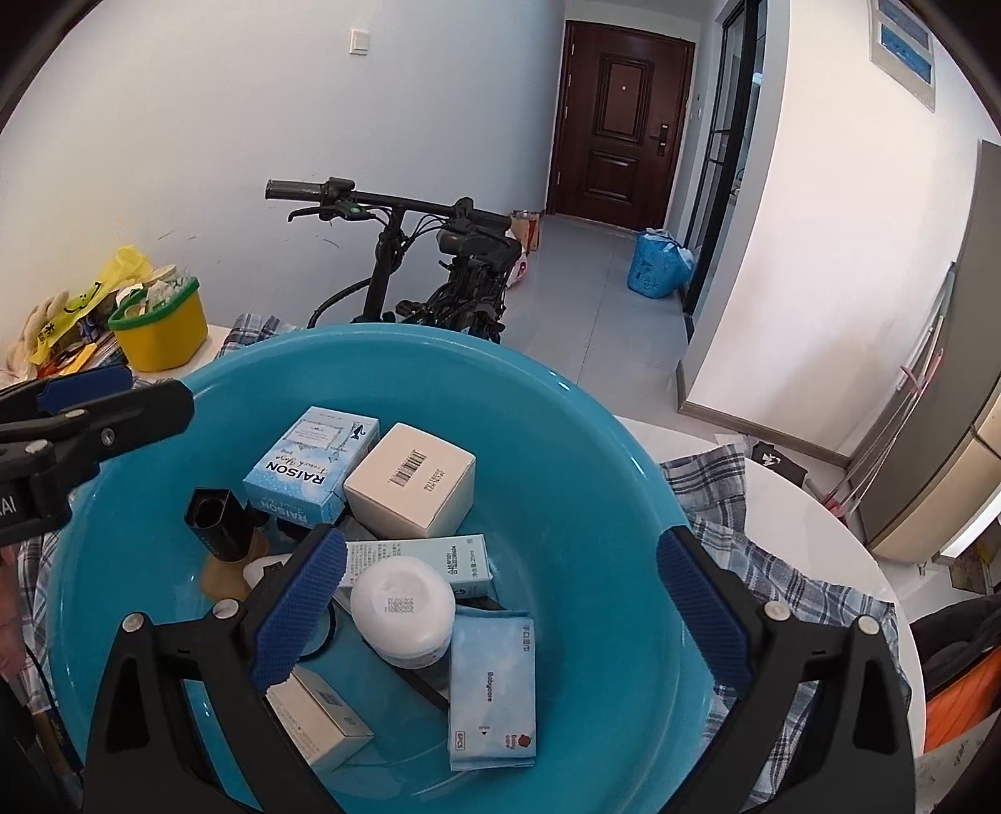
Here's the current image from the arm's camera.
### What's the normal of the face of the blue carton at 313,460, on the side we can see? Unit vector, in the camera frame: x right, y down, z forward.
x=0.15, y=-0.84, z=-0.52

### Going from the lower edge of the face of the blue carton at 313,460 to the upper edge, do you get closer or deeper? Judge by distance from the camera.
Deeper

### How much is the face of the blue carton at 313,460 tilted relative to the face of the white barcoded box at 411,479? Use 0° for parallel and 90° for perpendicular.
15°

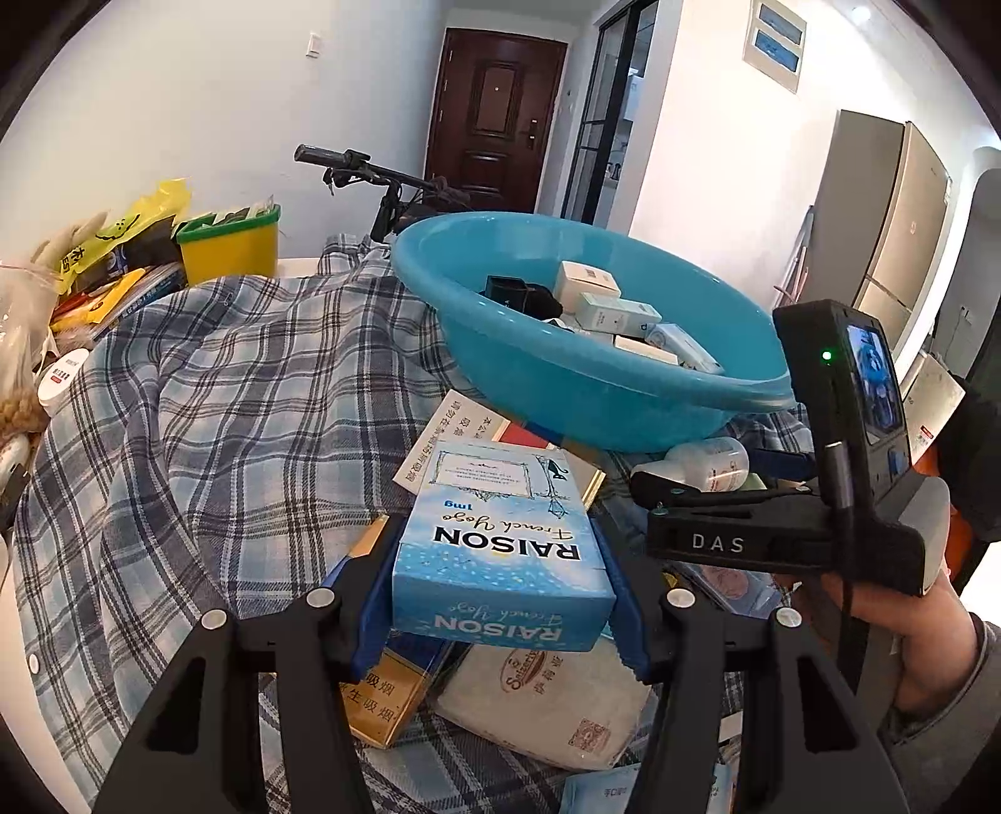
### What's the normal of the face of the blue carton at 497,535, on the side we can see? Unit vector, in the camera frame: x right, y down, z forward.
x=0.17, y=-0.93, z=-0.32

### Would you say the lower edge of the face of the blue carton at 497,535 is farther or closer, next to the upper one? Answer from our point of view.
Closer

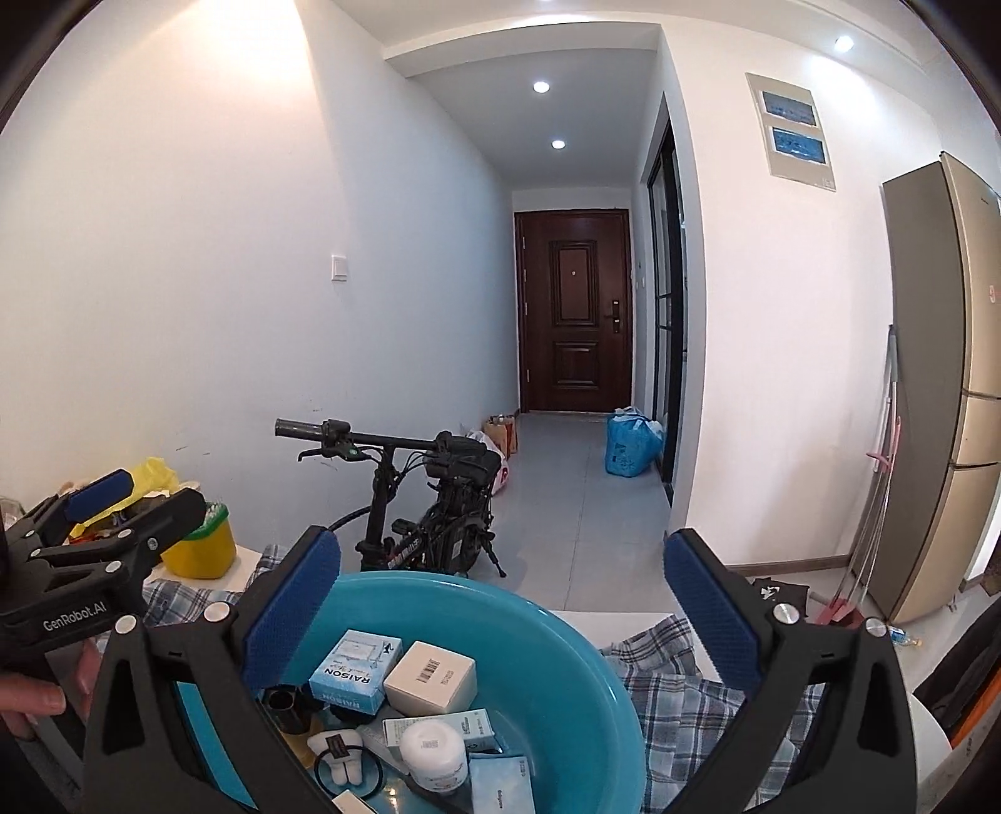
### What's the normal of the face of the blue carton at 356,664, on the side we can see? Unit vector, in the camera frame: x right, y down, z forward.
x=0.03, y=-1.00, z=-0.03

